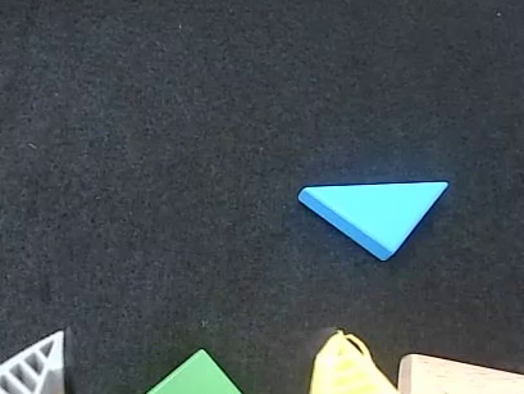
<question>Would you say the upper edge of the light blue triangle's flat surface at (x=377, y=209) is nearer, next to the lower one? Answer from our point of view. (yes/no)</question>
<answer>No.</answer>
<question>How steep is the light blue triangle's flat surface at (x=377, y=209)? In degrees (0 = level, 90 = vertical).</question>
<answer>3°.</answer>
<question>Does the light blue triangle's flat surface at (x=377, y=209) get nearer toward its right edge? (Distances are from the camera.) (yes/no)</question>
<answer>No.</answer>
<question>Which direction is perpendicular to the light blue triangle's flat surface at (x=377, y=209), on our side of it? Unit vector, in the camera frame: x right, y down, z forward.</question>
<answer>(0.19, -0.49, -0.85)</answer>
